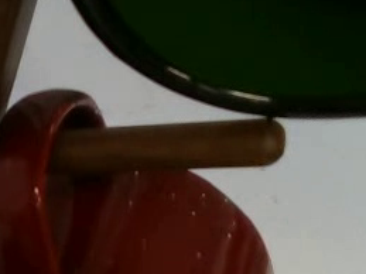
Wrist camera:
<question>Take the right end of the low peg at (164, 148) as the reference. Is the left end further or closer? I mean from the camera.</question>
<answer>further</answer>
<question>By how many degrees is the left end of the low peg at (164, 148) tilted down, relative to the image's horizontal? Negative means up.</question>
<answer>3</answer>
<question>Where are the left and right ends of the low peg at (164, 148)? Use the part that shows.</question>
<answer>(52, 154) and (284, 141)</answer>
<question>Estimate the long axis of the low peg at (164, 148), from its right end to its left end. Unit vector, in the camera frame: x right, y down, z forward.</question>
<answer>(-0.94, 0.03, 0.33)</answer>
